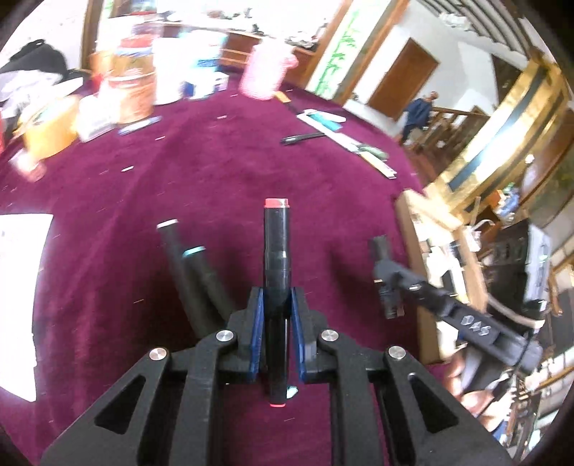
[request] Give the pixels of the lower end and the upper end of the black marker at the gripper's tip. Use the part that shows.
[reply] [277, 406] and [276, 198]
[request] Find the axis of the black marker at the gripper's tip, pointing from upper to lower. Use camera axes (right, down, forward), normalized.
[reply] (0.01, 0.99, -0.16)
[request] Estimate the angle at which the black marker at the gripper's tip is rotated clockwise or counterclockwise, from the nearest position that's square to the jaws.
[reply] counterclockwise by 1°
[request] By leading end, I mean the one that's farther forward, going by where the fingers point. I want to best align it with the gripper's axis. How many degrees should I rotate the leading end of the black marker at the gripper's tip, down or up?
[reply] turn it down by 66°
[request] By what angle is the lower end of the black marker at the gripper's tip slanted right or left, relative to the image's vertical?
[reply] 0°
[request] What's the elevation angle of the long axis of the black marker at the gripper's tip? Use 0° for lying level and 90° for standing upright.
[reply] 24°
